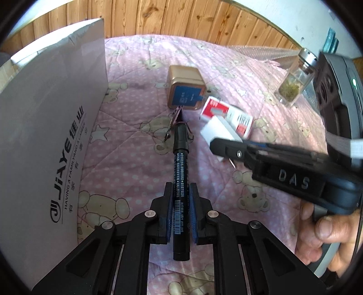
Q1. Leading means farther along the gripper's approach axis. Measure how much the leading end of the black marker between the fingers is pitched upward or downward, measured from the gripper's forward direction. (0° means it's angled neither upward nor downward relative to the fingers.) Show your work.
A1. Ends: upper x=180, y=122; lower x=181, y=261
Axis, lower to upper (right, down, forward): x=-0.02, y=-0.86, z=0.51
Fingers: x=-0.02, y=-0.24, z=0.97
Result: 45 degrees upward

